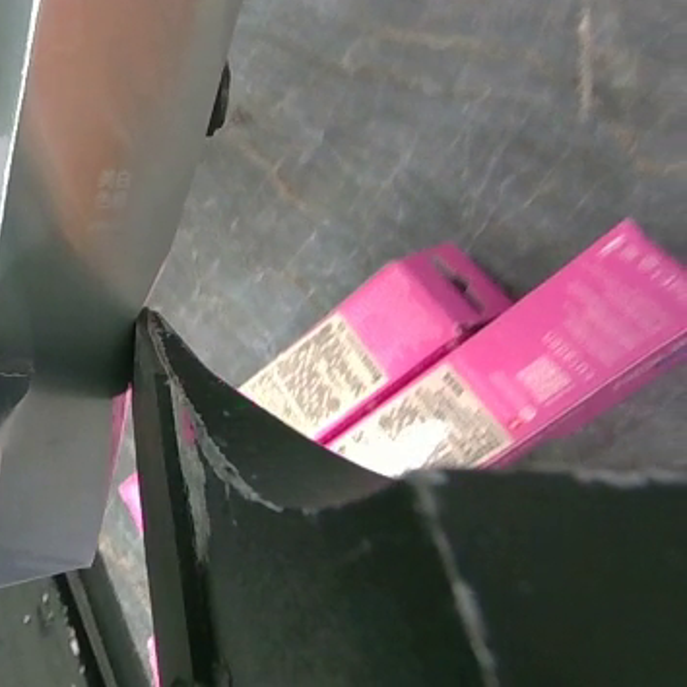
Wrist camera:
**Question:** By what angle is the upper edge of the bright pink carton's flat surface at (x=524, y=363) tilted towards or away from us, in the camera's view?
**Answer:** away by 11 degrees

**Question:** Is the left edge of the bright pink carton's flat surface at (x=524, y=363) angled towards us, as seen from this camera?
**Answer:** no

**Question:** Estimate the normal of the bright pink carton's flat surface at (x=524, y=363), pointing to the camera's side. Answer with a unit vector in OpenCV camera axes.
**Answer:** (-0.37, -0.20, -0.91)

